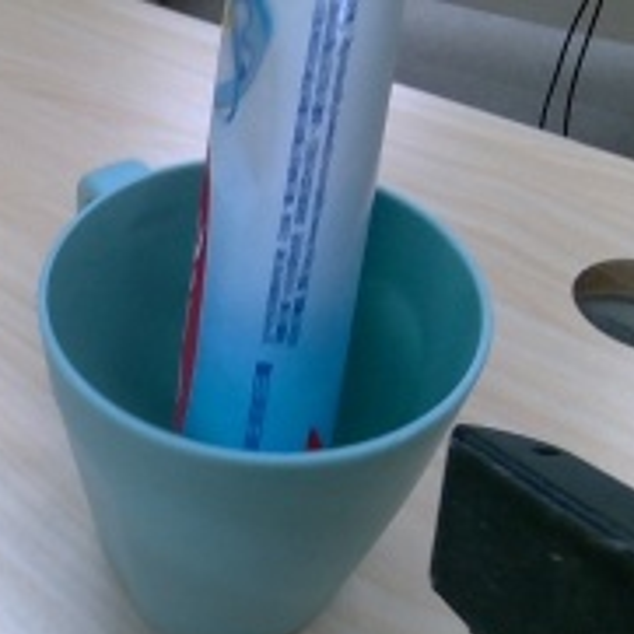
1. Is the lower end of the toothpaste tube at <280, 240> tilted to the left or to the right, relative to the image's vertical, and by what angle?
5 degrees left
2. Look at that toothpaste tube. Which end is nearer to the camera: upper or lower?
Upper
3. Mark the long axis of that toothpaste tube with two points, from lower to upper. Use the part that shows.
<261, 450> and <302, 1>
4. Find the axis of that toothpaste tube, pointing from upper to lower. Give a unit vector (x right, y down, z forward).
[-0.09, 0.96, 0.27]
